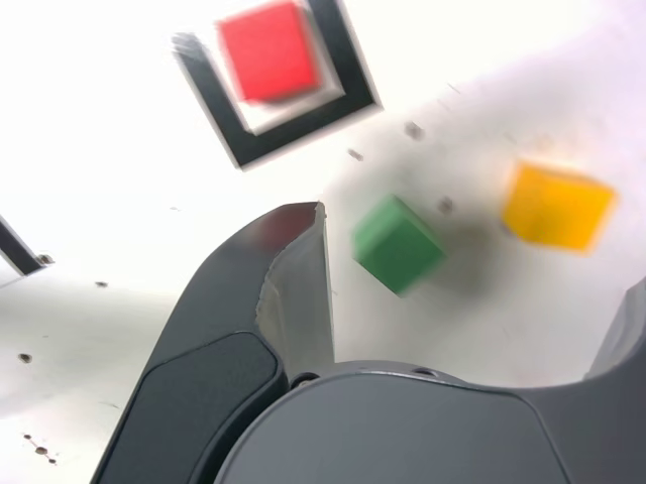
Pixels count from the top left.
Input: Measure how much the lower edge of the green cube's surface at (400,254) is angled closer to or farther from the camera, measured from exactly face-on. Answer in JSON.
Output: {"direction": "farther", "degrees": 25}
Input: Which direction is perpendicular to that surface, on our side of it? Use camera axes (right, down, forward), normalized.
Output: [-0.02, 0.38, -0.92]
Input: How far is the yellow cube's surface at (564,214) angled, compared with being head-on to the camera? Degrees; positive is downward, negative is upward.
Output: 21
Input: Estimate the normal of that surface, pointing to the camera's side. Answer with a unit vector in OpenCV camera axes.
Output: [-0.12, 0.39, -0.91]
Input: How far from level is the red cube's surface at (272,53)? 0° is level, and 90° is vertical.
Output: 2°
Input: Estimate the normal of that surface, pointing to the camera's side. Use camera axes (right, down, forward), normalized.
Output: [-0.04, 0.41, -0.91]
